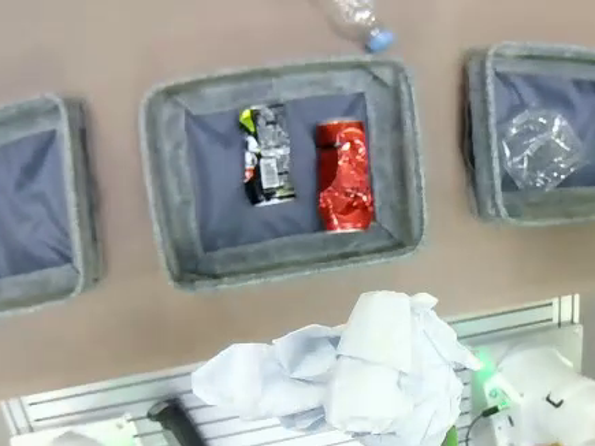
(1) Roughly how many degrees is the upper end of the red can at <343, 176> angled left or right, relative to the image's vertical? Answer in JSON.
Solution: {"direction": "left", "degrees": 6}
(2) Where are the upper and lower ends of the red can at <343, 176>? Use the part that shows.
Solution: <338, 119> and <349, 232>
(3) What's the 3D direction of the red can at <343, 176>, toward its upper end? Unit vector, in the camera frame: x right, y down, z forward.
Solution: (-0.13, -0.99, -0.09)
